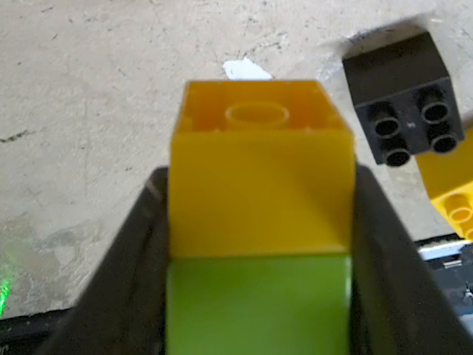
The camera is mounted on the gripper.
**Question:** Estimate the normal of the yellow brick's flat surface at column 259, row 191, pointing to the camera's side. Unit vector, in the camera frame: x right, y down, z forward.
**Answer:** (0.03, 0.41, -0.91)

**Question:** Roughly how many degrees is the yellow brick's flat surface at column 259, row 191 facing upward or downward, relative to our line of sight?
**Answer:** downward by 25 degrees

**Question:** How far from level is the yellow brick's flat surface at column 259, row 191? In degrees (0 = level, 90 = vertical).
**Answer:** 33 degrees

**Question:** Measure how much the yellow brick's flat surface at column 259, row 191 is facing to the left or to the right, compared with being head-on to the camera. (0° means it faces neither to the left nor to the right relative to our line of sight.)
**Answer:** to the right by 5 degrees

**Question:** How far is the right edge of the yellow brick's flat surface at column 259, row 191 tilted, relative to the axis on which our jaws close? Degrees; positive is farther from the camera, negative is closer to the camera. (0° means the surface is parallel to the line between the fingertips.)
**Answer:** 5

